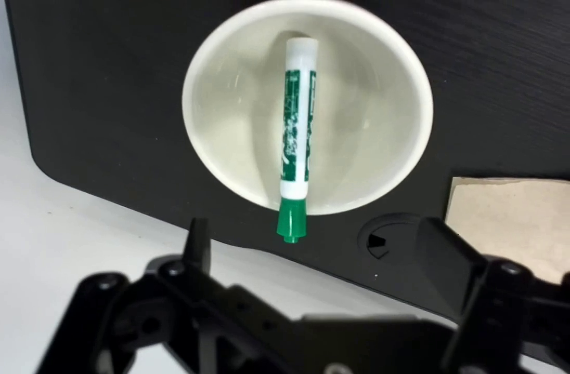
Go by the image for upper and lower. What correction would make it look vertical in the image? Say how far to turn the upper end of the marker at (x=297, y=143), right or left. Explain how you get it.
Ends: upper (x=305, y=37); lower (x=289, y=242)
Result: turn it left by 4 degrees
